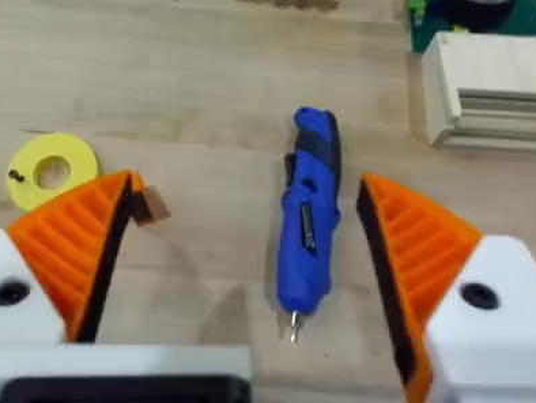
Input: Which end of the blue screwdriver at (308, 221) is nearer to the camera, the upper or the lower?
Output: Lower.
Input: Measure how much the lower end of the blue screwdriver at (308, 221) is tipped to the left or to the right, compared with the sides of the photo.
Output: Left by 5°.
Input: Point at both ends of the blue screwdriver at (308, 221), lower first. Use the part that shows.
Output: (298, 341) and (318, 108)
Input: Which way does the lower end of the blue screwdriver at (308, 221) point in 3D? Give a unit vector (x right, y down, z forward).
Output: (-0.12, 0.92, -0.37)
